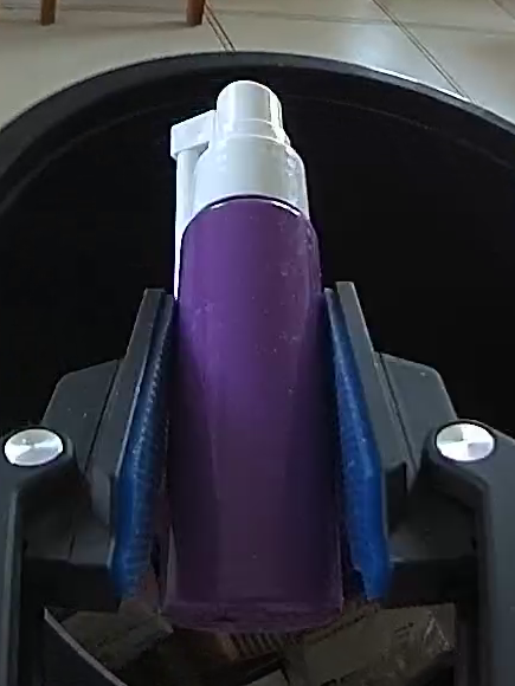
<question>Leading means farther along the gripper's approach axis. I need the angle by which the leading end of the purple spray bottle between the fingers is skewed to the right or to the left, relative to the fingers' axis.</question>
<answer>left by 2 deg</answer>
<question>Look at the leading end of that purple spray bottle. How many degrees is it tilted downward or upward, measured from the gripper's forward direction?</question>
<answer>up by 29 deg</answer>
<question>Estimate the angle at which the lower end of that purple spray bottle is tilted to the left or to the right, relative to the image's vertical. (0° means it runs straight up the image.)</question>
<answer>right by 2 deg</answer>
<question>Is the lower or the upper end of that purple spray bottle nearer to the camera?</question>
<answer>lower</answer>
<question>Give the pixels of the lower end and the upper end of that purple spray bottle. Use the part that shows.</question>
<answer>(263, 631) and (239, 81)</answer>
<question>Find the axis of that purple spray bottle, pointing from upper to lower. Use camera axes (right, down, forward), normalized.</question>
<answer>[0.04, 0.87, -0.49]</answer>
